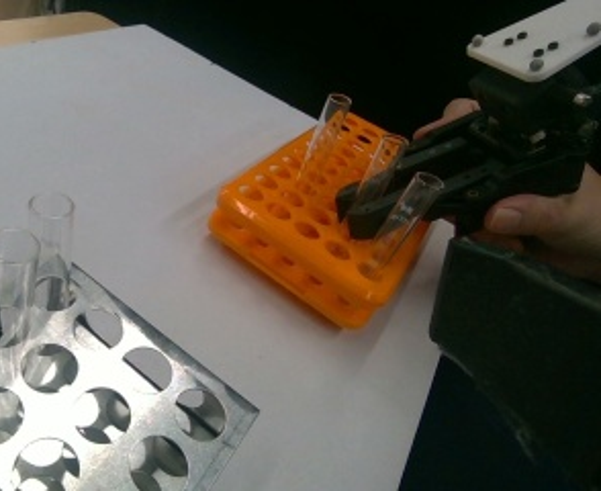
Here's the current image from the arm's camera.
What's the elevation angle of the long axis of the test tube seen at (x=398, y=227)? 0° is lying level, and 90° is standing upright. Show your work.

Ends: upper (x=432, y=175); lower (x=365, y=275)
Axis, lower to upper (right, down, forward): (0.34, -0.72, -0.61)
Up: (0.43, -0.70, -0.57)
Result: 84°.

